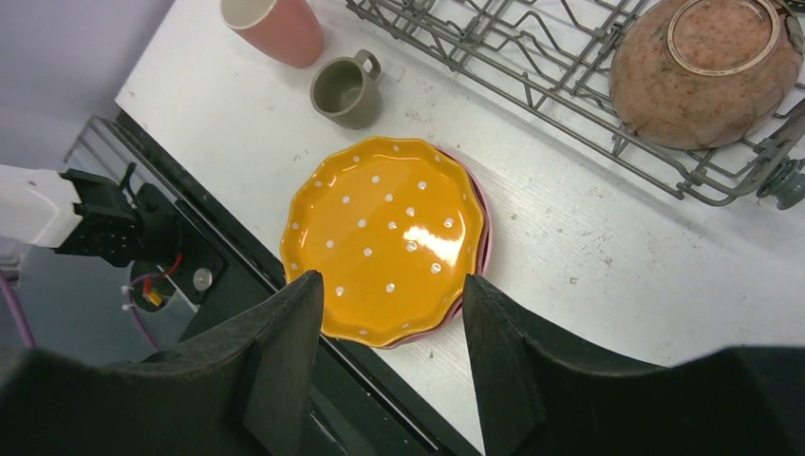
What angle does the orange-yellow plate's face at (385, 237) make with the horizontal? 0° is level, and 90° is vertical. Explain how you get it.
Normal (right, down, forward): x=-0.32, y=-0.25, z=-0.91
Up: x=-0.36, y=-0.15, z=-0.92
Result: 6 degrees
